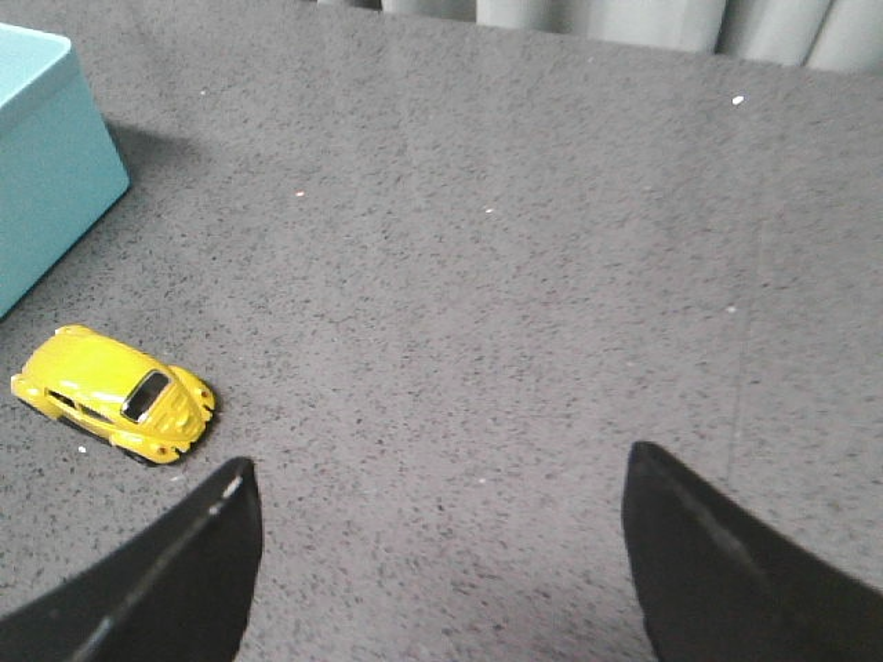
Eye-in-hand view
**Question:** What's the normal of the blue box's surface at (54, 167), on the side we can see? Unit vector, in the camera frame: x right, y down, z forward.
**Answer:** (0.91, 0.35, -0.22)

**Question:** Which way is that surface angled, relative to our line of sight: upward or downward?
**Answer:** down

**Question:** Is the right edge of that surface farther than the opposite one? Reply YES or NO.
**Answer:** YES

